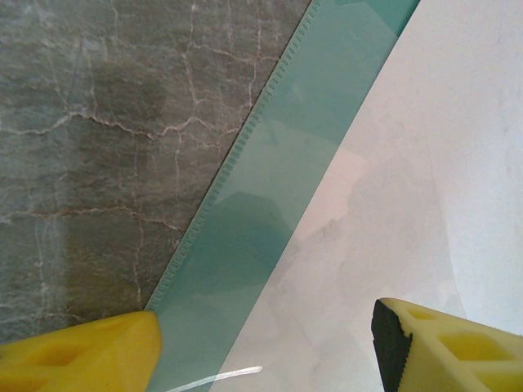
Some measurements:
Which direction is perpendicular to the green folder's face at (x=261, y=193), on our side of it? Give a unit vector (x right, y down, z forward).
[0.42, 0.21, -0.88]

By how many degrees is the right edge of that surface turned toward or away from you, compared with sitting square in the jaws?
25° away

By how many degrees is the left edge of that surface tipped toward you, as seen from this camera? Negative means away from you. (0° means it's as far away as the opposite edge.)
26

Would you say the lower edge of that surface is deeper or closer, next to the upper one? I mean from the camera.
deeper

